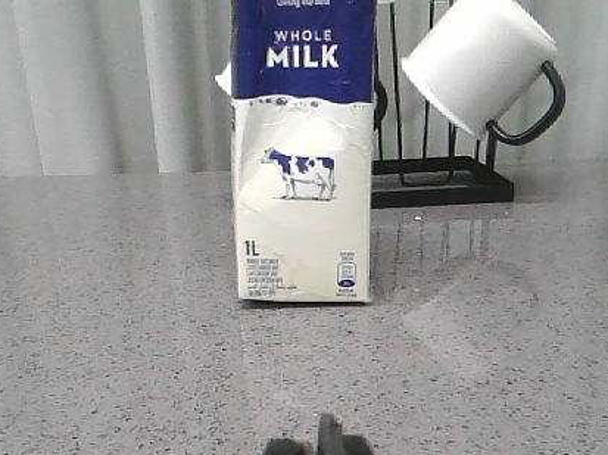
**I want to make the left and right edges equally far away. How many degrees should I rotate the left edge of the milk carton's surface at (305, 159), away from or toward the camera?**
Turn it toward the camera by 3 degrees.

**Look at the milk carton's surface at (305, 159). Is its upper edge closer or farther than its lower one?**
Closer.

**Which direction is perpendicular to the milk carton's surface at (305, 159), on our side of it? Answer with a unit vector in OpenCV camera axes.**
x=-0.05, y=0.26, z=-0.97

